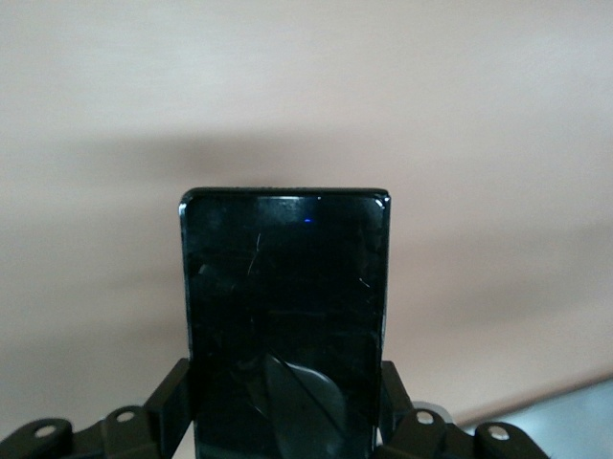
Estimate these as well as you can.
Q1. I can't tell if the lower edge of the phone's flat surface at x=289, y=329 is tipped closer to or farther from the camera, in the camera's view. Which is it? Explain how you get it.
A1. Normal (right, down, forward): [-0.06, 0.18, -0.98]
Result: Farther from the camera

